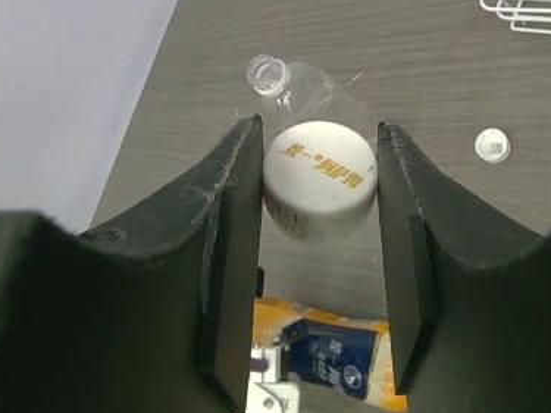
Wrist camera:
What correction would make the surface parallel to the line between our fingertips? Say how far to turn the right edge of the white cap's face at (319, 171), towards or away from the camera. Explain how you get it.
Normal (right, down, forward): (-0.03, -0.43, -0.90)
Line between the fingertips: (1.00, 0.02, -0.10)
Result: turn it towards the camera by 3 deg
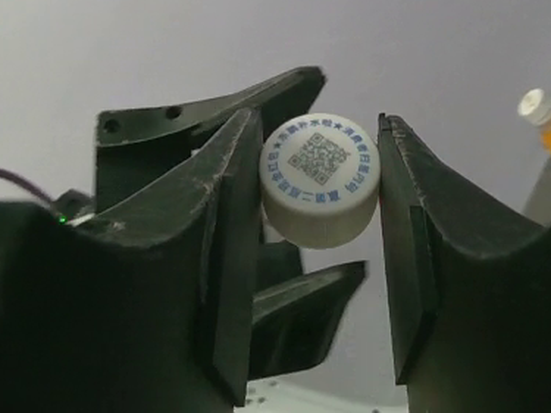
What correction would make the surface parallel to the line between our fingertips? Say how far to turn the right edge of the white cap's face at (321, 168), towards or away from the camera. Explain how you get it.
Normal (right, down, forward): (-0.04, -0.52, -0.85)
Line between the fingertips: (1.00, 0.02, -0.09)
Result: turn it towards the camera by 2 deg
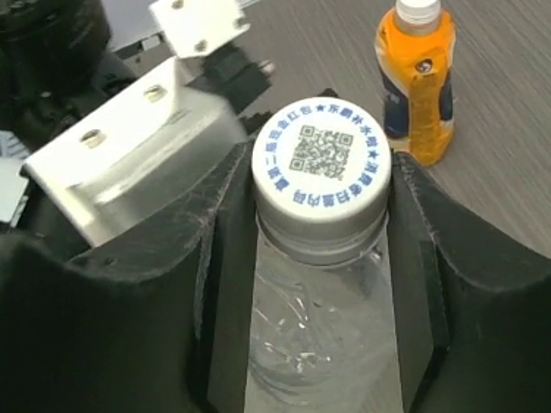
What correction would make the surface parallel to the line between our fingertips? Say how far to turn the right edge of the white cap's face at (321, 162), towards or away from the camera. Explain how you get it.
Normal (right, down, forward): (-0.10, -0.36, -0.93)
Line between the fingertips: (0.99, 0.02, -0.10)
Result: turn it away from the camera by 1 deg
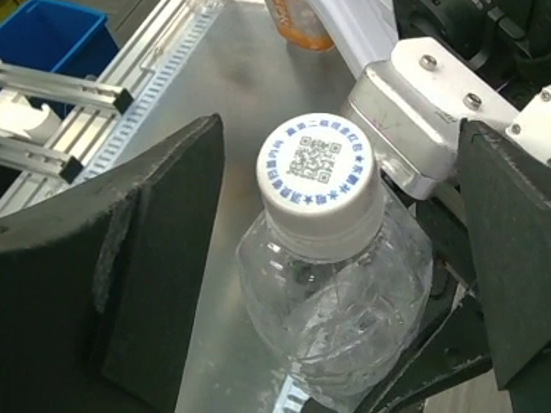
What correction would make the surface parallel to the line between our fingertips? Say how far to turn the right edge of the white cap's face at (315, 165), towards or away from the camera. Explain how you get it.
Normal (right, down, forward): (-0.20, -0.40, -0.90)
Line between the fingertips: (0.99, 0.02, -0.12)
Result: turn it away from the camera by 5 deg
